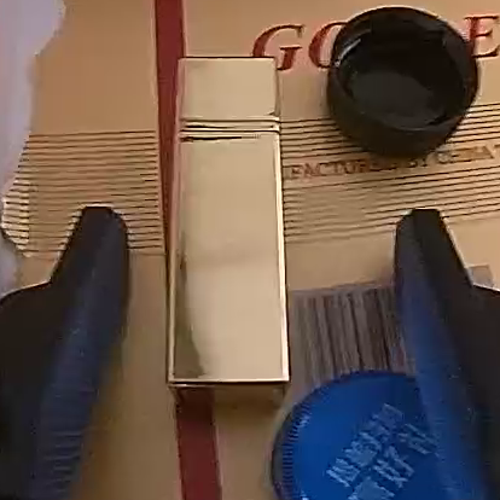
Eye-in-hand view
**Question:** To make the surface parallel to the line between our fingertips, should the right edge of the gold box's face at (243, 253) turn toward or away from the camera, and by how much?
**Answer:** 0°.

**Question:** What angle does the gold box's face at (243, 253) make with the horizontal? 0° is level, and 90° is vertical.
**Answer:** 3°.

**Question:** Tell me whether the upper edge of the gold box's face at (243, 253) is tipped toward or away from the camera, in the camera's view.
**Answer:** Away.

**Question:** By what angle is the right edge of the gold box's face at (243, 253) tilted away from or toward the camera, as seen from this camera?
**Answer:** 0°.

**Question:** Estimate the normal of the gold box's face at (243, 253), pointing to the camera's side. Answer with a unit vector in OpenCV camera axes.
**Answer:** x=0.00, y=-0.30, z=-0.95

